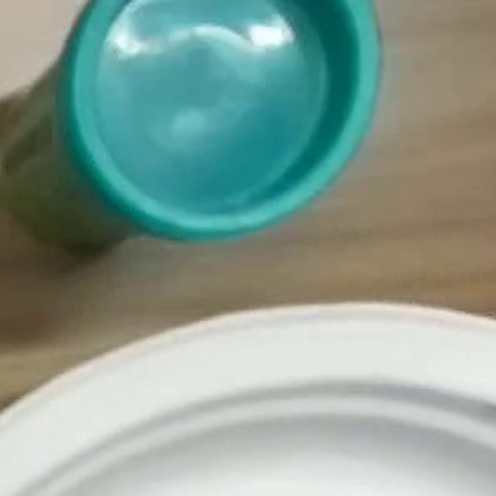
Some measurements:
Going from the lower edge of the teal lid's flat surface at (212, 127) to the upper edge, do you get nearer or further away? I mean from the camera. Further away
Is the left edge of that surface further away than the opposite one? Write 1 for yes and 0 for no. 0
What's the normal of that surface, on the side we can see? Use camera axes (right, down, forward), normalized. (0.49, -0.11, -0.87)
